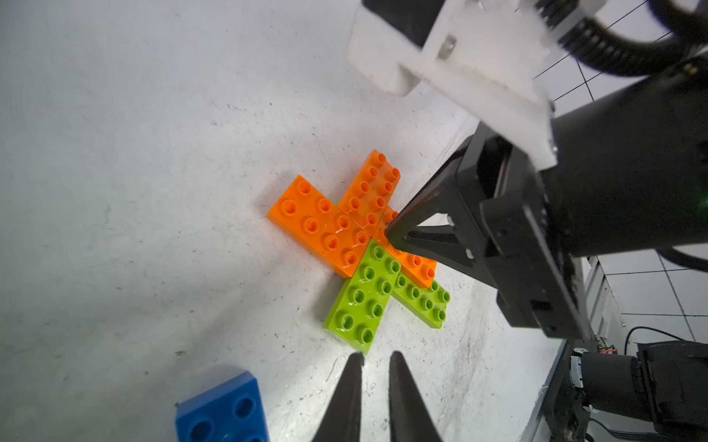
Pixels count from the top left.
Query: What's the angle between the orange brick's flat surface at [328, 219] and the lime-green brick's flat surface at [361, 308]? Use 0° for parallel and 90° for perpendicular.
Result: 6°
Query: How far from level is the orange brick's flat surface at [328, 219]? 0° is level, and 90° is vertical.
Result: 7°
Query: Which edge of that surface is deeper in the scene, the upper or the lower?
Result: upper
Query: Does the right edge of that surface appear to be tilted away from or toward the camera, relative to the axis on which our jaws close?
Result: away
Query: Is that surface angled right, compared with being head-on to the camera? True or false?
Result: true
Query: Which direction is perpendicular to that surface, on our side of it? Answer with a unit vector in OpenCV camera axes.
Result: [0.48, -0.16, -0.86]
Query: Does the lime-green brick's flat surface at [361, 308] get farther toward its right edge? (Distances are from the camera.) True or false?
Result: true
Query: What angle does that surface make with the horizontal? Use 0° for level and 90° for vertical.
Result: 1°
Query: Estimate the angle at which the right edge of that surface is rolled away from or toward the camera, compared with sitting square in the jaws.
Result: away by 33°
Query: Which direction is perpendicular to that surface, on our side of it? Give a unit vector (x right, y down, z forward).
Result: [0.52, -0.25, -0.82]
